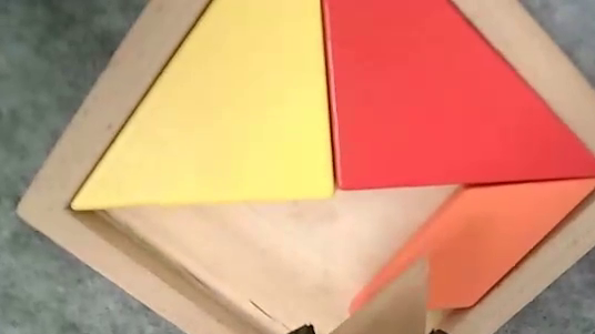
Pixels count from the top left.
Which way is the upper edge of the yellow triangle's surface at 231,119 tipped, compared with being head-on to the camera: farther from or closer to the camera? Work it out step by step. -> Normal (right, down, forward): (-0.12, 0.23, -0.97)
Result: Closer.
